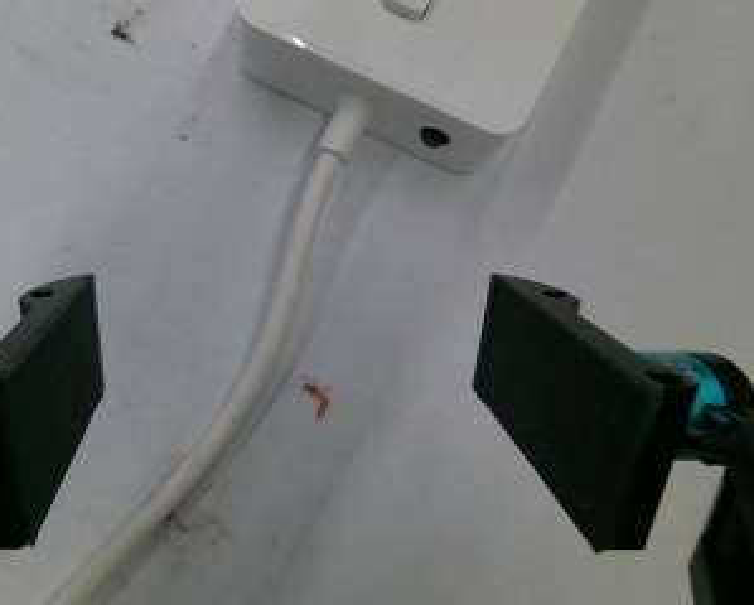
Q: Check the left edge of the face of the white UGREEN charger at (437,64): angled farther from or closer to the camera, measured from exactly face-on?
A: Closer
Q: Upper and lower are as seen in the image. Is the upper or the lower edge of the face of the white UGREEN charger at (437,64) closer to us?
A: Lower
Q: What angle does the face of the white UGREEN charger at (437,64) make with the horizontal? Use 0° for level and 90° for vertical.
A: 1°
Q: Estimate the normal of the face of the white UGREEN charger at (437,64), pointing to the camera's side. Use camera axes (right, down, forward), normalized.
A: x=0.20, y=-0.11, z=-0.97
